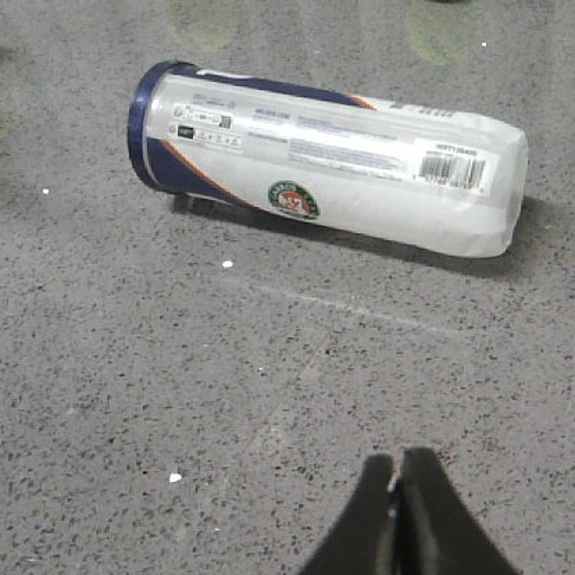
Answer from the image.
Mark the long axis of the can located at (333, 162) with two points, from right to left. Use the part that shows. (522, 201) and (128, 119)
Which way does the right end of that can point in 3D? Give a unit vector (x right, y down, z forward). [0.89, 0.23, -0.39]
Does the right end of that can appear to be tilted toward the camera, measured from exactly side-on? yes
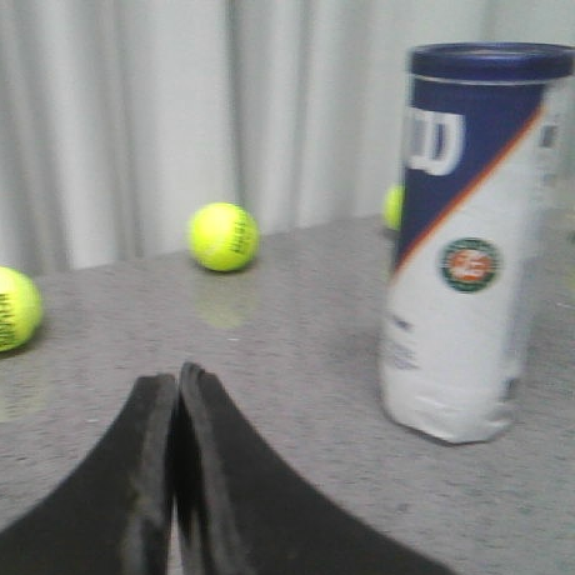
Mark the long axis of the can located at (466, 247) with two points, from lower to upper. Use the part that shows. (442, 440) and (491, 42)
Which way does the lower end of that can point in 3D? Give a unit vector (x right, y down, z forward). [-0.01, 0.92, 0.40]
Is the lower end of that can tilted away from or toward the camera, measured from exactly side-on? away
